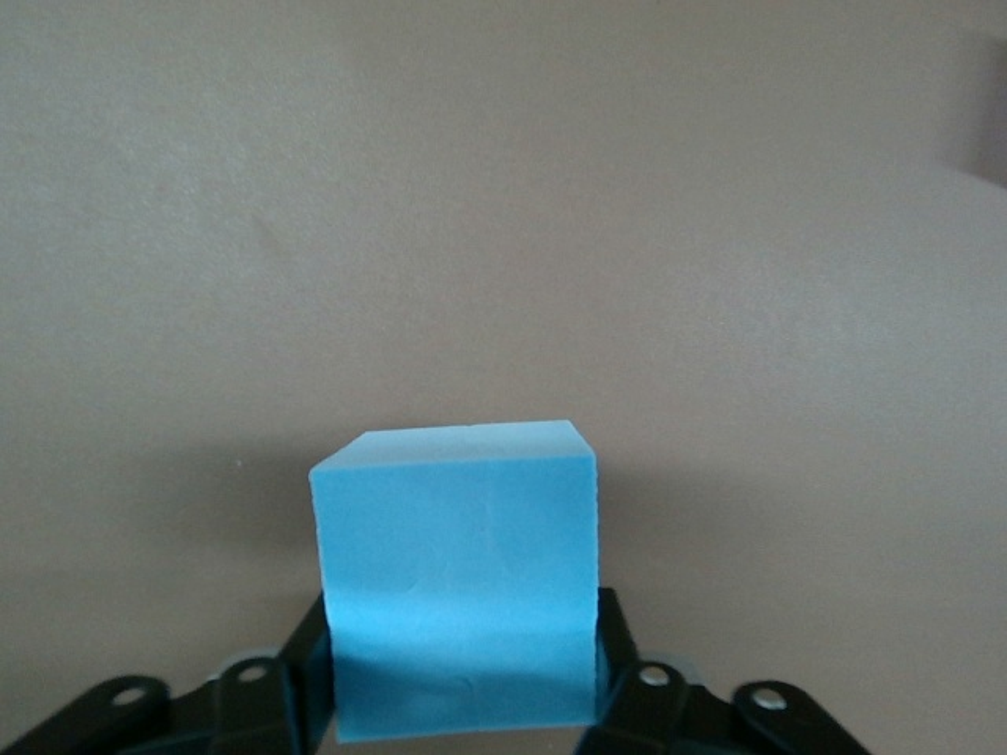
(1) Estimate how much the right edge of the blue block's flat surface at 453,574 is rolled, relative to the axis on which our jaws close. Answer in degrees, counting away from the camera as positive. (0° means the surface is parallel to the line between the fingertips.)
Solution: 4
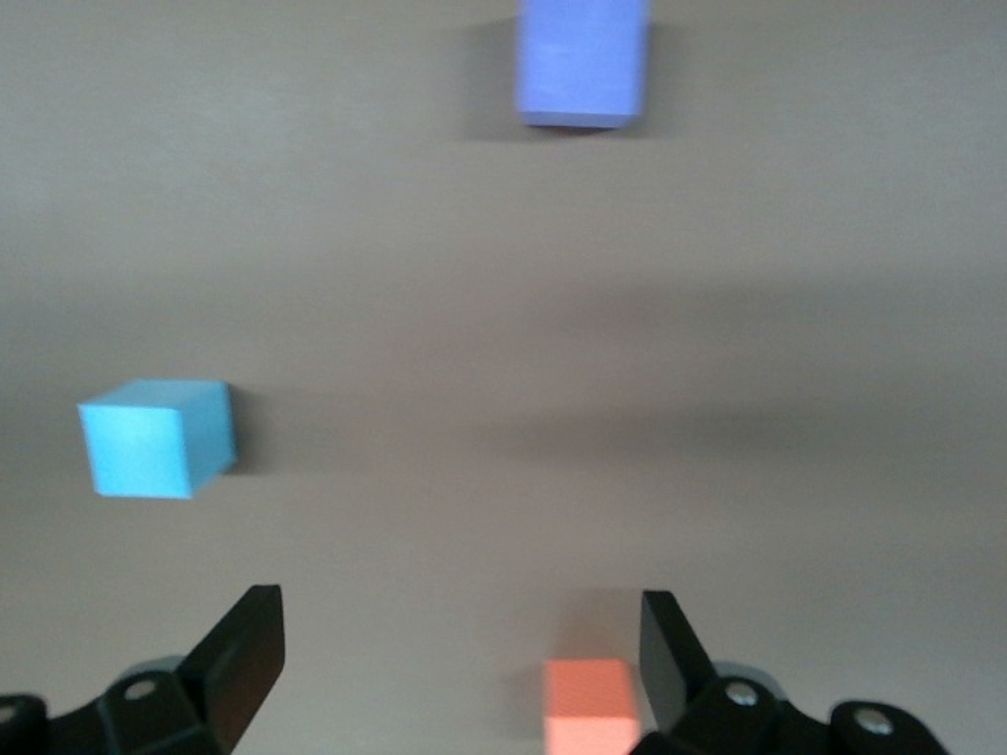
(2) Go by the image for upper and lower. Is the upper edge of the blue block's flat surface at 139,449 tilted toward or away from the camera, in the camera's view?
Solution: toward
